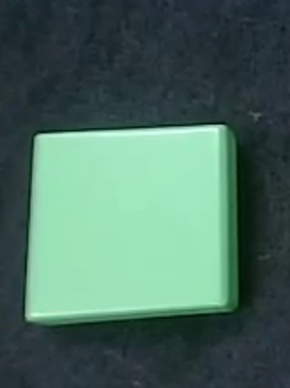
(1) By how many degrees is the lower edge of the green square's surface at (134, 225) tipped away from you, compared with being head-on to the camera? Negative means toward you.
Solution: -13
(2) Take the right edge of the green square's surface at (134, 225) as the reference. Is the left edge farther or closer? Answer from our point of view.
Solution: Farther.
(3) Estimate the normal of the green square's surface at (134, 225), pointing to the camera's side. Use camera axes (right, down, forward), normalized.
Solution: (-0.33, -0.24, -0.91)
